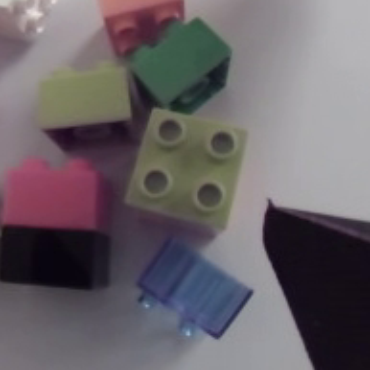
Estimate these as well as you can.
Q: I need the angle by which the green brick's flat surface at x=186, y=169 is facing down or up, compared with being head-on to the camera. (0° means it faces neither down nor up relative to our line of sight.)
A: 12 deg up.
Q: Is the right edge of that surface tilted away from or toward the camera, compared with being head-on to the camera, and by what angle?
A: 1 deg toward the camera.
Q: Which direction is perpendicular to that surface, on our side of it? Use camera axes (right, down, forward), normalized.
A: x=-0.01, y=-0.18, z=-0.98
